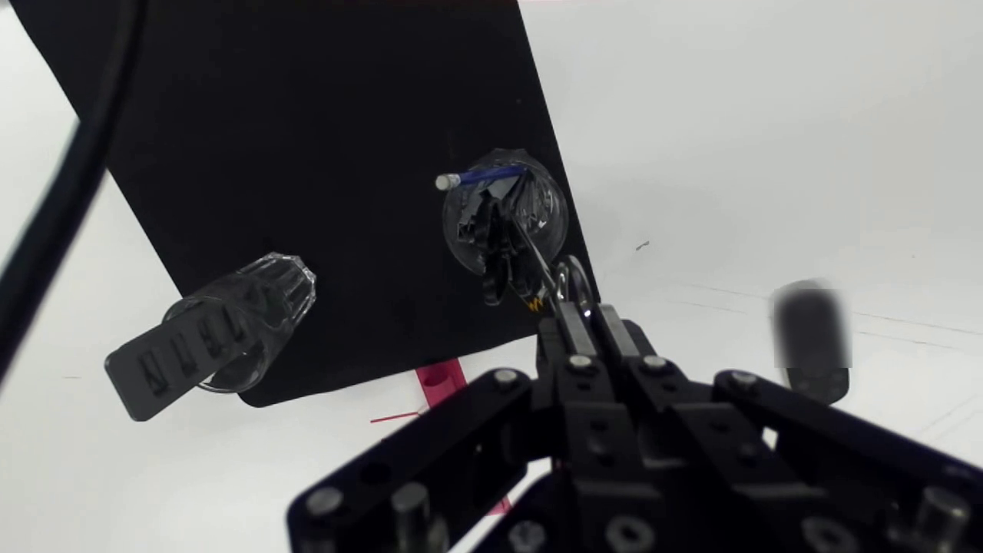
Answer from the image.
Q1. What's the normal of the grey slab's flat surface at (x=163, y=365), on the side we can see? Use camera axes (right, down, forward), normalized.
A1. (0.93, -0.10, -0.35)

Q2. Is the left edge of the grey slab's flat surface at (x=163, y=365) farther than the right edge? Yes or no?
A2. no

